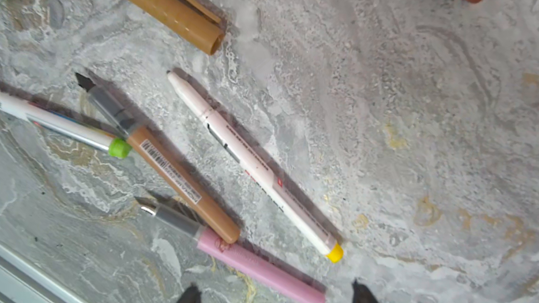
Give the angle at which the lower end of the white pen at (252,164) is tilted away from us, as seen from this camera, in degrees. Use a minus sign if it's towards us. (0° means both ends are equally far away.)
6
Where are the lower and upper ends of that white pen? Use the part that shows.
(339,260) and (168,71)
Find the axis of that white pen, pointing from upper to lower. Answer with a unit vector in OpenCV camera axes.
[0.69, 0.72, 0.11]
